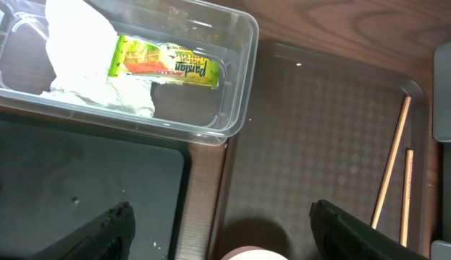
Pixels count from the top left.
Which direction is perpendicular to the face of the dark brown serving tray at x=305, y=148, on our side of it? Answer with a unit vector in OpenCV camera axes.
(0.15, -0.14, -0.98)

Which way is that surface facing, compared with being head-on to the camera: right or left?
Right.

